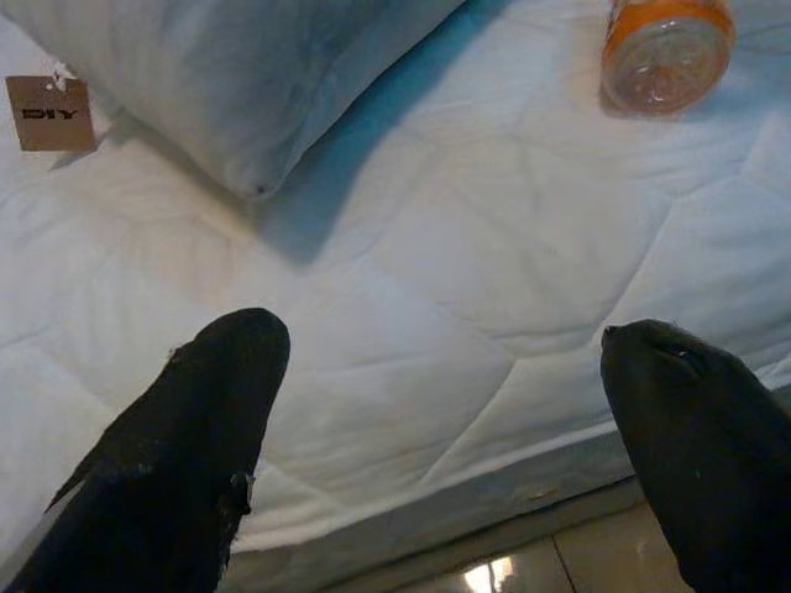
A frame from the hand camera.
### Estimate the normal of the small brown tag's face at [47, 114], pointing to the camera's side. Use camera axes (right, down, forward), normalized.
x=0.16, y=0.33, z=-0.93

